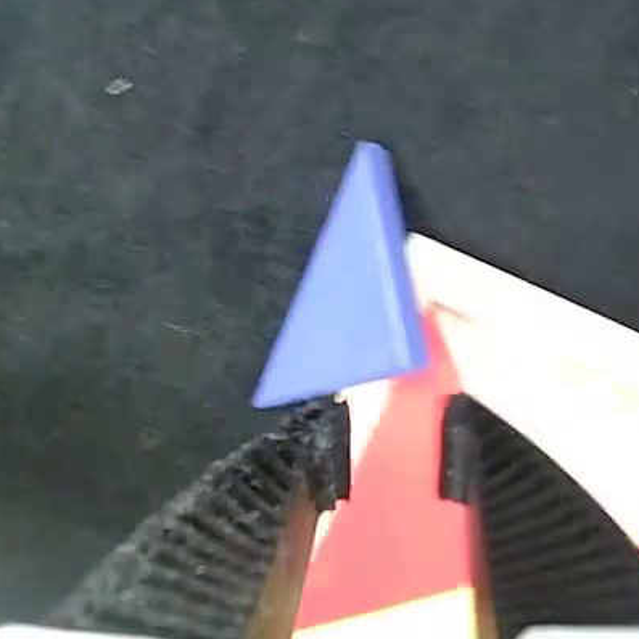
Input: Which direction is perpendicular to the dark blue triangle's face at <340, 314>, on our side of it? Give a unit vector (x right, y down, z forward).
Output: (-0.62, 0.12, -0.77)
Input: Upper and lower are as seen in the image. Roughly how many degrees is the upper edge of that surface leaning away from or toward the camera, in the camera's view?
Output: 8° toward.
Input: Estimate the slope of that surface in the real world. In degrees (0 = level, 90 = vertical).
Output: 30°.
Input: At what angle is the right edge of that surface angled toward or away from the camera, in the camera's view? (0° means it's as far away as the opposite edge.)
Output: 37° toward.
